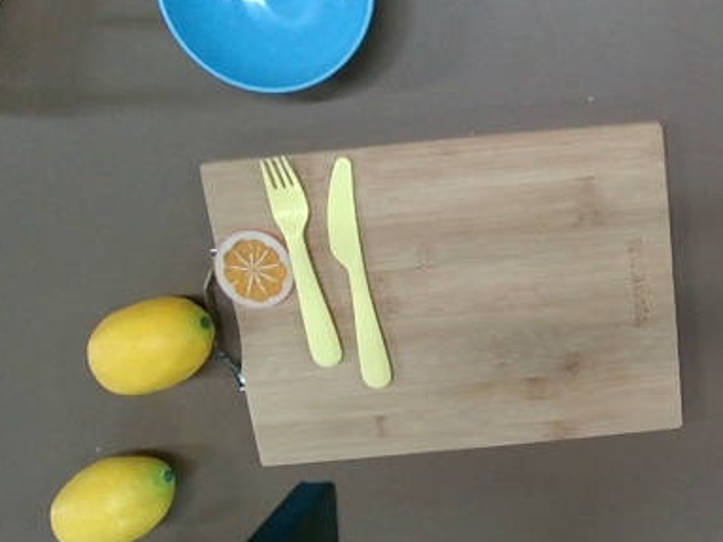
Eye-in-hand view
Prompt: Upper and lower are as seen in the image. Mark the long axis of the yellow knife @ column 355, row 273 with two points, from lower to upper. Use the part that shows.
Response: column 381, row 387 and column 330, row 159

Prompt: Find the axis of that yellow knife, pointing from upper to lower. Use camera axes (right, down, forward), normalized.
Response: x=0.21, y=0.96, z=0.21

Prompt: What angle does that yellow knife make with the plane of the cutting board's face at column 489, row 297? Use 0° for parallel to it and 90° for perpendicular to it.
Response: 0°.

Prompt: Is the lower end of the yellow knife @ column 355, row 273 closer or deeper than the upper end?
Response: Deeper.

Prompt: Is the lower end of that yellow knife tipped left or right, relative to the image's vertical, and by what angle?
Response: Right by 13°.

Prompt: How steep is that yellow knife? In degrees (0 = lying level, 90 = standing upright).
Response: 0°.

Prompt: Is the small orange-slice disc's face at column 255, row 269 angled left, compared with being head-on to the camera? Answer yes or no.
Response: Yes.

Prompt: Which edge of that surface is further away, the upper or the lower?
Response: The lower edge.

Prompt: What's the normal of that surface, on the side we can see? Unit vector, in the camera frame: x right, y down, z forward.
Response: x=-0.29, y=0.25, z=-0.92

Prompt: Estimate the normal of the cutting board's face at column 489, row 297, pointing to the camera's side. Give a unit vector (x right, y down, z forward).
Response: x=-0.26, y=0.27, z=-0.93

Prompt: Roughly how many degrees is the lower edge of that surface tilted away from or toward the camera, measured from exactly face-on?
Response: Away from the camera by 18°.

